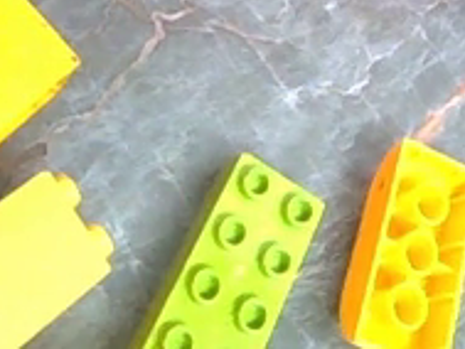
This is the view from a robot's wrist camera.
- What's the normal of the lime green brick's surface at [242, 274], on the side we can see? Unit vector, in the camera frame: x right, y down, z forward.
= [0.34, -0.23, -0.91]
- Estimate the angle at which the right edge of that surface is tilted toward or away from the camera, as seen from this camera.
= Away by 21°.
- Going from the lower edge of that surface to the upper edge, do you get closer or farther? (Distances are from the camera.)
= Farther.
